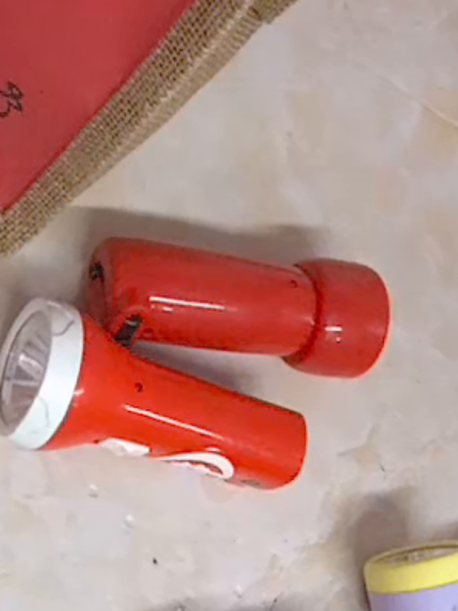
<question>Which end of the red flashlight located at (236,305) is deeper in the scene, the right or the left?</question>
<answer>The right end.</answer>
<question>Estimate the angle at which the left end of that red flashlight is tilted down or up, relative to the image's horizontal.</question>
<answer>Up by 10 degrees.</answer>
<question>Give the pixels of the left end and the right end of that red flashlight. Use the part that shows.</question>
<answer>(86,280) and (388,331)</answer>
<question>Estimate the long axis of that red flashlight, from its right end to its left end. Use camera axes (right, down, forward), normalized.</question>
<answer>[-0.86, -0.14, -0.49]</answer>
